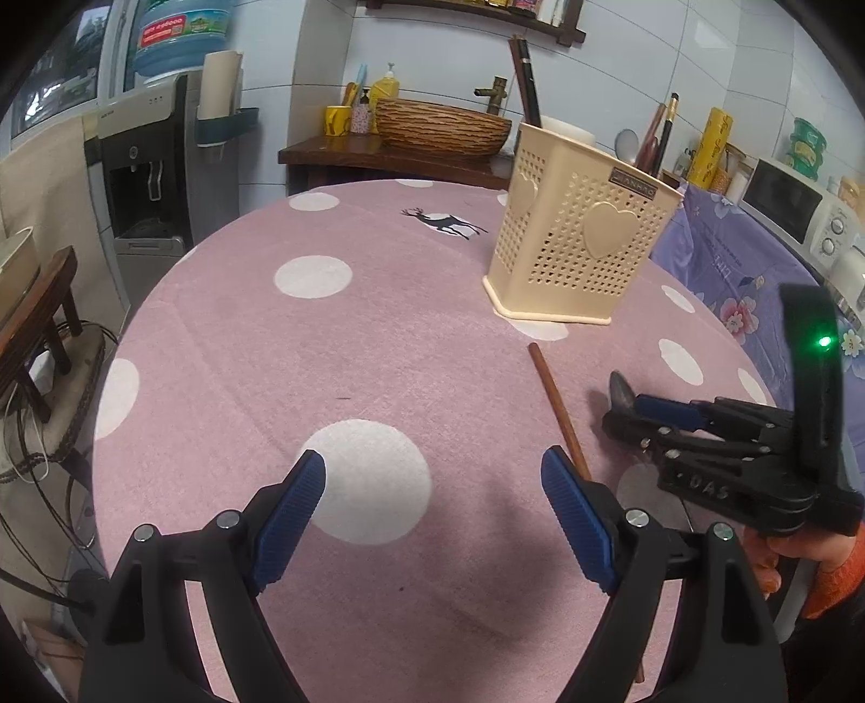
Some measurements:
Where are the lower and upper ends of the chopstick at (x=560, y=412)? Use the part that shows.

(x=586, y=482) and (x=531, y=343)

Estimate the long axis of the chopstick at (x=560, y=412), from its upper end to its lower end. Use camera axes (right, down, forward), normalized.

[0.12, 0.71, -0.69]

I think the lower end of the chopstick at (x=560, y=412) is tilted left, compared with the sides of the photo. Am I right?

No

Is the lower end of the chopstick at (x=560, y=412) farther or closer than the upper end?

Closer

